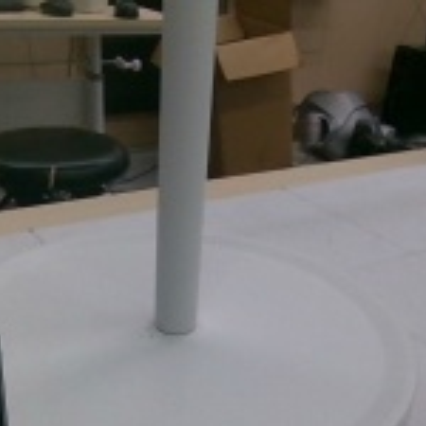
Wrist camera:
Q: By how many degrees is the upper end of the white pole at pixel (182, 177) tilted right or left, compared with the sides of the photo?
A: 2° right.
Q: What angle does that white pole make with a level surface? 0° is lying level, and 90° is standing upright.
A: 89°.
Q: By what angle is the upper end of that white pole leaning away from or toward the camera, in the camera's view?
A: 18° toward the camera.
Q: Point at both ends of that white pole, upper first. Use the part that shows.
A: (190, 0) and (176, 334)
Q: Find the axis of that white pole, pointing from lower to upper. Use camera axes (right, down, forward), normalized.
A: x=0.06, y=-0.94, z=-0.34
